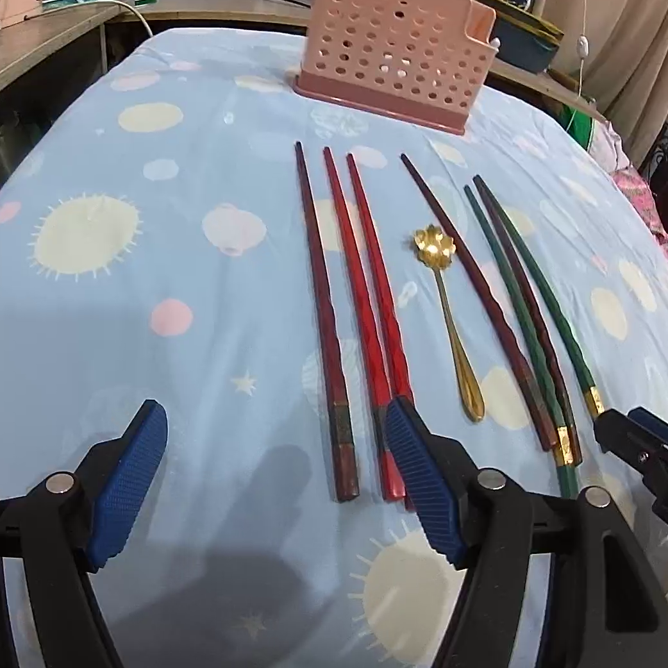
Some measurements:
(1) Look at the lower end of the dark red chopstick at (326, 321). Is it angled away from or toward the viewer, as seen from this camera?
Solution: Toward the viewer.
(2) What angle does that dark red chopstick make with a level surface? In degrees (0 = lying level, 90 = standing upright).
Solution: 0°.
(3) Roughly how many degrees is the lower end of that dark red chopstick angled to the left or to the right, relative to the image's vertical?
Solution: To the right by 8°.
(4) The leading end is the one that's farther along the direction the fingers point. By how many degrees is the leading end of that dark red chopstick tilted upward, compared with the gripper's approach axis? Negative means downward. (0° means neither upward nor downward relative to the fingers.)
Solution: 37
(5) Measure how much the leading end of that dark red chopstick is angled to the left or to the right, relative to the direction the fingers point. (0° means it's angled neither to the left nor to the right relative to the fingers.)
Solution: To the left by 3°.
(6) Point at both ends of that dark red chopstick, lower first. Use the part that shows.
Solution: (349, 500) and (296, 142)
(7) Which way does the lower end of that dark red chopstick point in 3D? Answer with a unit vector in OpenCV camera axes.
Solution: x=0.13, y=0.84, z=-0.52
